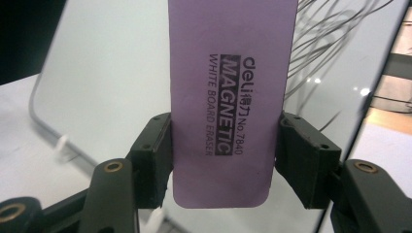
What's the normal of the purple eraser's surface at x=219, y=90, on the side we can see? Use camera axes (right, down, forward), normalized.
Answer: x=-0.03, y=0.29, z=-0.96
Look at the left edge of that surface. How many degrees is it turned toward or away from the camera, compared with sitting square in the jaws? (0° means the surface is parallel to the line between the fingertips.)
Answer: away by 2 degrees
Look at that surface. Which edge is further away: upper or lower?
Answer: lower
